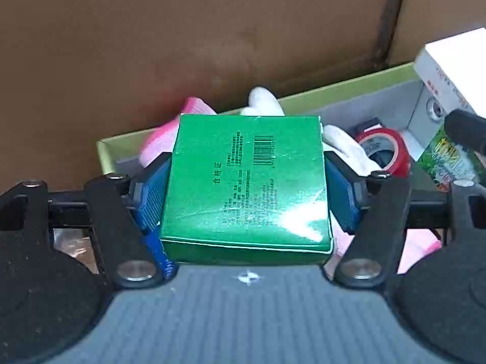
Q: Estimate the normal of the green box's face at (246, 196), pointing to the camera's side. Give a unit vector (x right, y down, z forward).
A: [-0.05, -0.49, -0.87]
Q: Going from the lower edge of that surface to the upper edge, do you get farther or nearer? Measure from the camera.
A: farther
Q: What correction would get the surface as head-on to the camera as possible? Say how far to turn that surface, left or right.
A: turn it 3° right
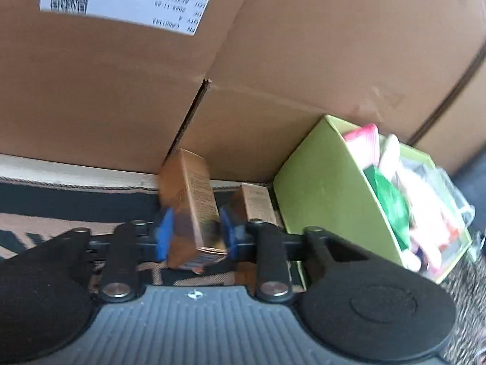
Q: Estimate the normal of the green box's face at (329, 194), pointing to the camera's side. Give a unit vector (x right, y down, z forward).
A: [-0.85, -0.15, -0.51]
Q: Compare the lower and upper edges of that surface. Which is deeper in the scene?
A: the upper edge
